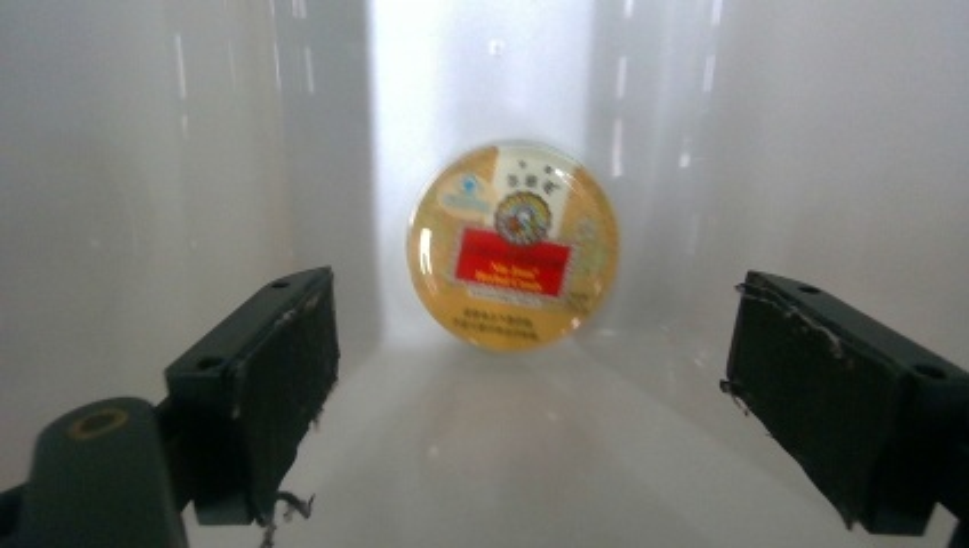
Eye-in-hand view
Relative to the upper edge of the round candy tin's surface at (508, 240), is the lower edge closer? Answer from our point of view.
no
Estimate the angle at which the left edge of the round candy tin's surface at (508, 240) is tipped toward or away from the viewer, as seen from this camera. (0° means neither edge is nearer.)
toward by 6°
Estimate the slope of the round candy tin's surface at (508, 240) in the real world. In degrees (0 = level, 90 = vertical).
2°
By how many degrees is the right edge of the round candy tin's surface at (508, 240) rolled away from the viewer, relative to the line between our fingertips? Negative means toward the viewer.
2
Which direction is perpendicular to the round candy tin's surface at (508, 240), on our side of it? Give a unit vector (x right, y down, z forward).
(0.05, 0.25, -0.97)
